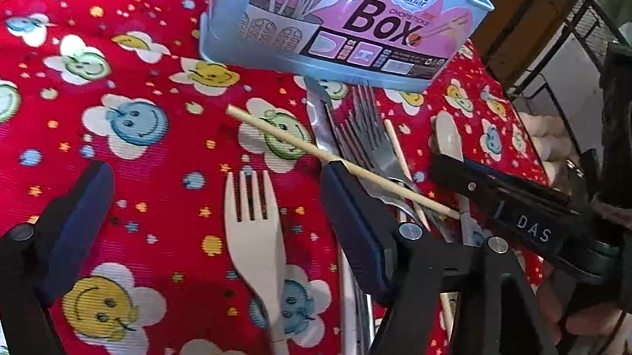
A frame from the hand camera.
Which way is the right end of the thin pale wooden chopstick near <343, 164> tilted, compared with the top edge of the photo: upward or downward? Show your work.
Ends: right <459, 216>; left <226, 108>
Result: Down
